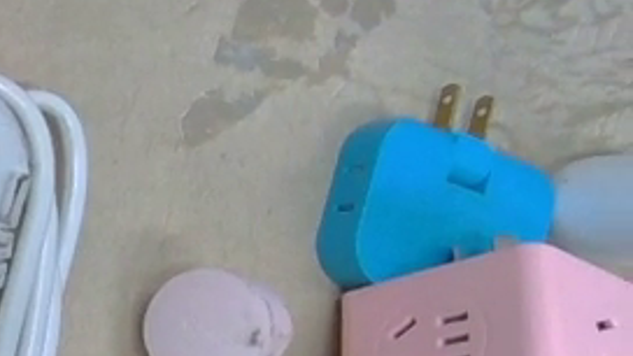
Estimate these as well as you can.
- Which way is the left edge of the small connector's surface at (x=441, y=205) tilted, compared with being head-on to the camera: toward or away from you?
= Toward
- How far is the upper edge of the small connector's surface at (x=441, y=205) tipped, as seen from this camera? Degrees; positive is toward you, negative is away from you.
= -4
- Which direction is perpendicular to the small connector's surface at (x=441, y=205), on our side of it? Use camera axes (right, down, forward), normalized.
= x=0.65, y=-0.08, z=-0.75
